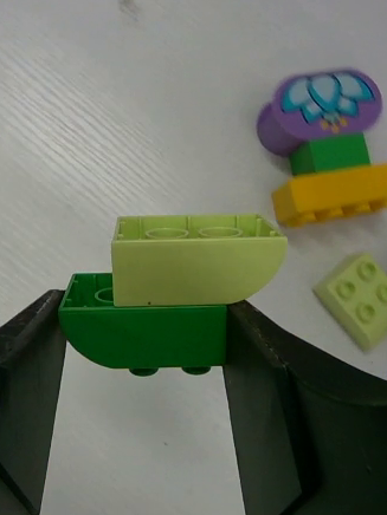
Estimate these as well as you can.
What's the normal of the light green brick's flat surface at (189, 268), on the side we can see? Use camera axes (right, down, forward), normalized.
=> x=0.11, y=0.31, z=-0.94
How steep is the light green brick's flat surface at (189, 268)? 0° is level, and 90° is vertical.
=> 25 deg.
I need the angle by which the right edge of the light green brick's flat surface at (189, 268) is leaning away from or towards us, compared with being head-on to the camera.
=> 6 deg away.
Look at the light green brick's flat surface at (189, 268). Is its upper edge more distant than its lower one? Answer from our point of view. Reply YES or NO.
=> NO
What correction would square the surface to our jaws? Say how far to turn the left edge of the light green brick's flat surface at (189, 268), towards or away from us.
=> Turn it 1 deg away from us.
